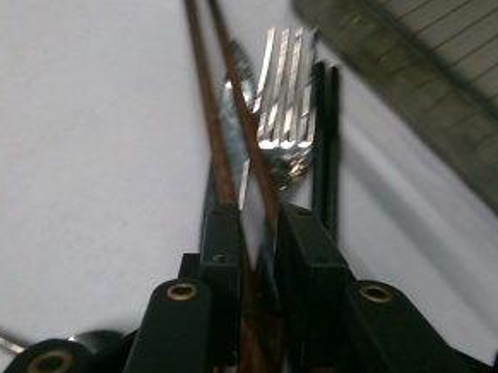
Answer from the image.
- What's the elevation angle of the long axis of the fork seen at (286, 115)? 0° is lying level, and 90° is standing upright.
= 0 degrees.
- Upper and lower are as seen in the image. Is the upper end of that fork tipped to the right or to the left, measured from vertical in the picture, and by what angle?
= 0 degrees.
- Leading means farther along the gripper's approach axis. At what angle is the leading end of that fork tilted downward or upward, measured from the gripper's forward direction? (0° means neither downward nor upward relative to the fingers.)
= 51 degrees up.
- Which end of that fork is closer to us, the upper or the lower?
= Lower.
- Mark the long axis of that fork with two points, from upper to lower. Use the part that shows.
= (286, 28) and (285, 194)
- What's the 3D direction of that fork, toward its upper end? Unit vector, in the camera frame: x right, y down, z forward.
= (0.04, -0.91, 0.40)
